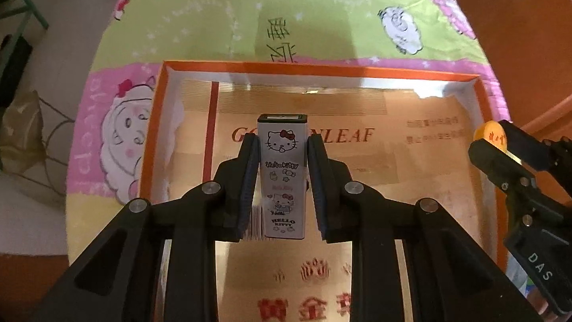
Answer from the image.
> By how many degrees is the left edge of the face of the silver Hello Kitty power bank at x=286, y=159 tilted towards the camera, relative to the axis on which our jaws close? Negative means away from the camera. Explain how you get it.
Normal (right, down, forward): (-0.07, 0.26, -0.96)
Line between the fingertips: (1.00, 0.00, 0.02)
Result: -5
